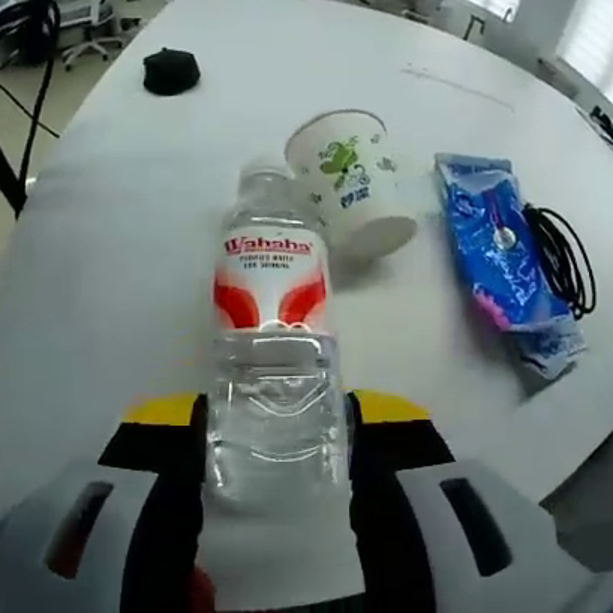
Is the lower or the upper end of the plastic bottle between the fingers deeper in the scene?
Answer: the upper end
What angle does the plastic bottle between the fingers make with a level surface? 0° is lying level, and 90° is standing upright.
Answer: 1 degree
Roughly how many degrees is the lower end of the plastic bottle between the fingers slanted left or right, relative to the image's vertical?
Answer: 0 degrees
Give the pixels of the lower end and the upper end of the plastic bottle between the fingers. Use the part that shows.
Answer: (274, 505) and (274, 165)
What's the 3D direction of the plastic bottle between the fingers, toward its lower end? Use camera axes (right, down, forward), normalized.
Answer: (0.05, 0.90, -0.43)
